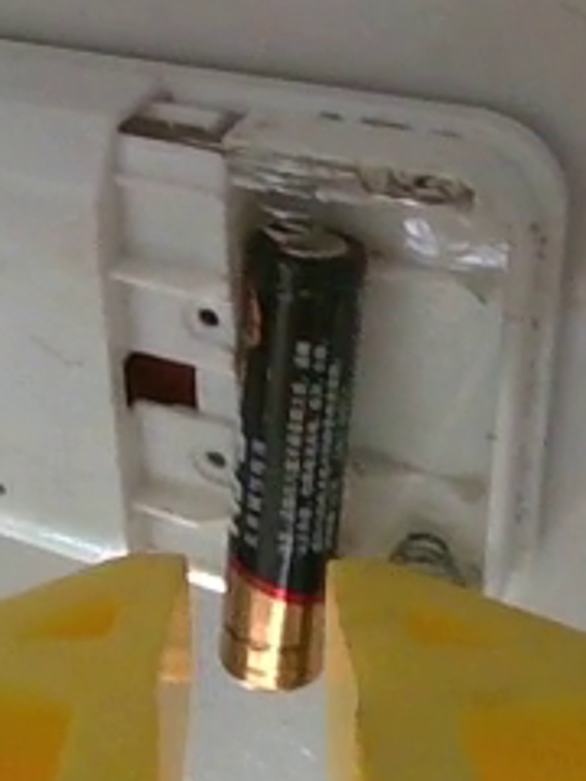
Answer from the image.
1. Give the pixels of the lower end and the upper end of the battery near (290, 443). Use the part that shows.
(267, 689) and (312, 213)
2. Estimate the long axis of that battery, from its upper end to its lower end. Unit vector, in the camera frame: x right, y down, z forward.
[-0.08, 0.86, 0.50]
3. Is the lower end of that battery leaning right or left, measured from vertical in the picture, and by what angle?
left by 5°
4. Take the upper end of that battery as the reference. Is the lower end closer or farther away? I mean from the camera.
farther away
